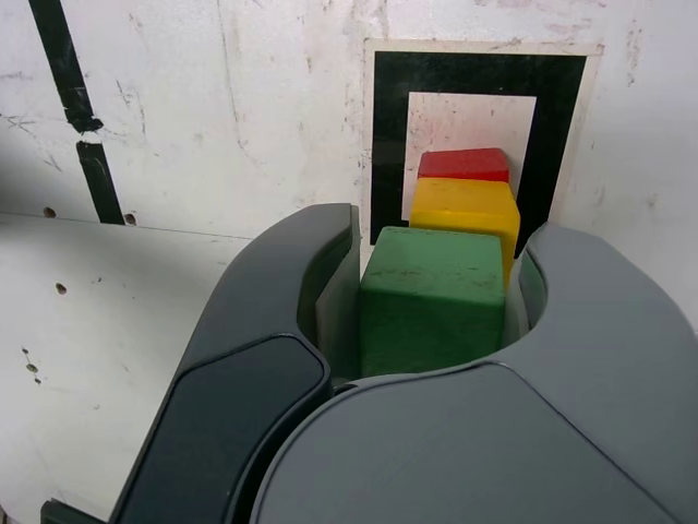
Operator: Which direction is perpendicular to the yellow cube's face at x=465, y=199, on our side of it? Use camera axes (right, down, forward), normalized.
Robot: [-0.03, -0.88, -0.47]
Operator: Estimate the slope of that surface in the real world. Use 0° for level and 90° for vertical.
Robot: 90 degrees
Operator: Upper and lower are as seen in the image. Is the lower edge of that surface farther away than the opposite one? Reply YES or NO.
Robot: NO
